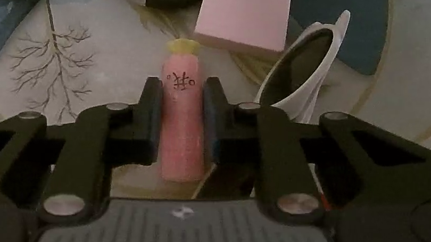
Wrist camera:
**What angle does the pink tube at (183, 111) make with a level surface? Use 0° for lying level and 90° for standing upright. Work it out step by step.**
Ends: upper (180, 38); lower (186, 183)
Axis, lower to upper (right, down, forward): (-0.06, -0.99, 0.09)
Up: (0.13, -0.24, -0.96)
Result: 8 deg

